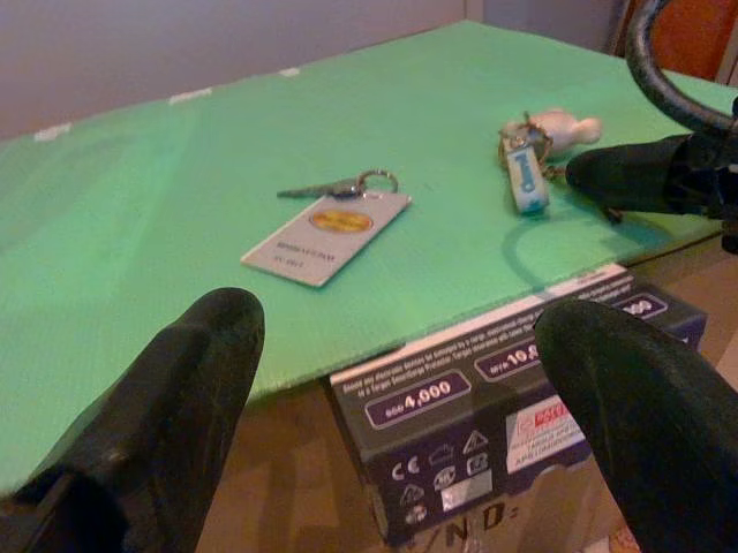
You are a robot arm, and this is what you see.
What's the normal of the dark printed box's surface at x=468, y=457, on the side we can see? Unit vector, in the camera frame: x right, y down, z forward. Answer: x=0.31, y=0.39, z=-0.86
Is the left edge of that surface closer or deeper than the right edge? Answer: Closer.
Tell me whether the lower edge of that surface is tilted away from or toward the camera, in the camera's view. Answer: Away.
